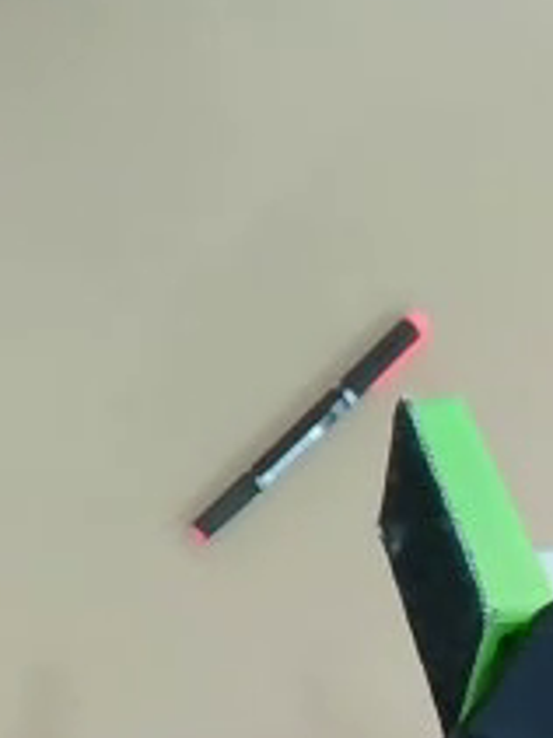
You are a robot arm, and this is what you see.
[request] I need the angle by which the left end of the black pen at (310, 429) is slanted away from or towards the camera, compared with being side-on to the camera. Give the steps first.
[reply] Ends: left (194, 537); right (423, 318)
Axis, right to left (right, down, forward): (-0.70, 0.66, -0.25)
Result: towards by 14°
